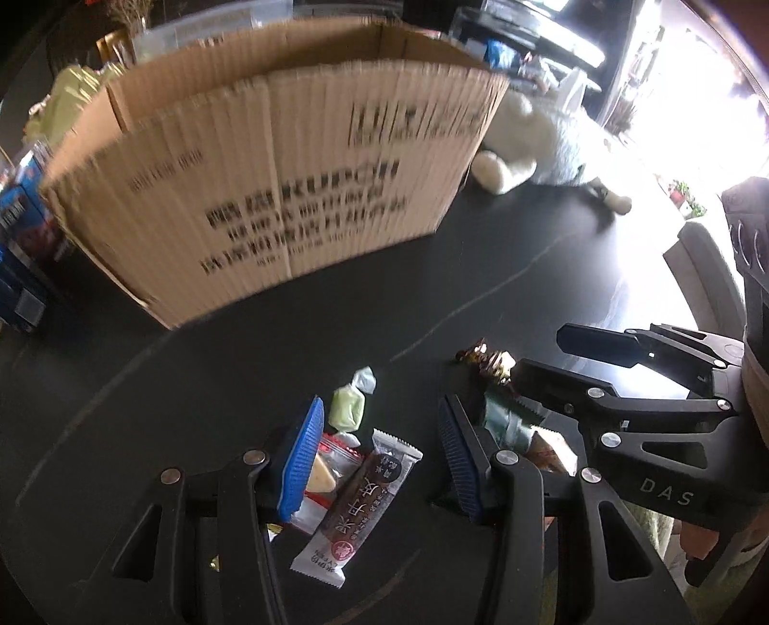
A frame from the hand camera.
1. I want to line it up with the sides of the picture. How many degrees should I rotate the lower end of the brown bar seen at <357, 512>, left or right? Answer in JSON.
{"turn": "right", "degrees": 33}
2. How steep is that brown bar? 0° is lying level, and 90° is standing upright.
0 degrees
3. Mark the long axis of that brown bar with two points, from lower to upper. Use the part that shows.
<310, 581> and <401, 439>
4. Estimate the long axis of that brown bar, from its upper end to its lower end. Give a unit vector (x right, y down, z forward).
(-0.49, 0.75, -0.44)
